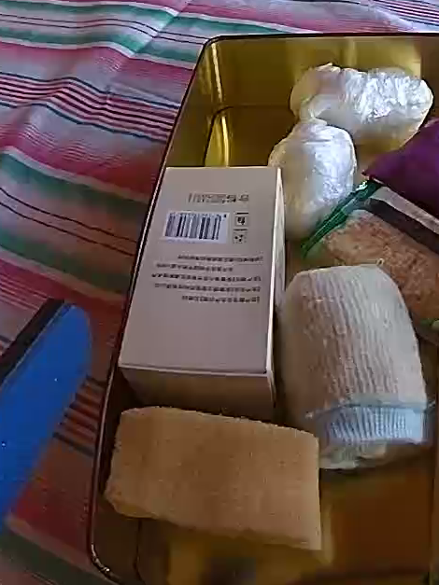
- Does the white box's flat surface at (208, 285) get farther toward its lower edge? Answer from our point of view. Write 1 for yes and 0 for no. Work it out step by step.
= Normal (right, down, forward): [-0.12, -0.58, -0.81]
Result: 0
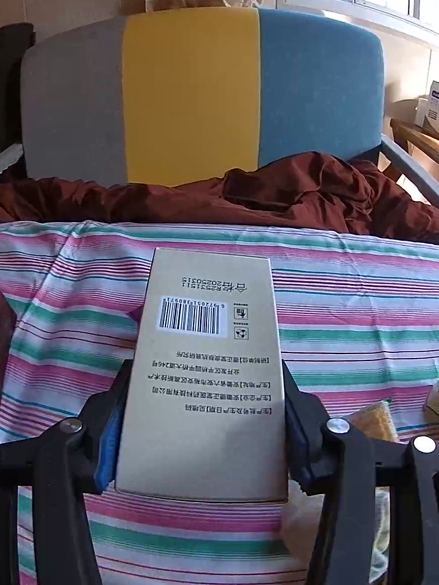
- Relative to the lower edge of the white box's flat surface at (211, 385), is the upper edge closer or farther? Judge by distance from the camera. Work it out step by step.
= Normal (right, down, forward): [0.17, -0.63, -0.76]
Result: farther
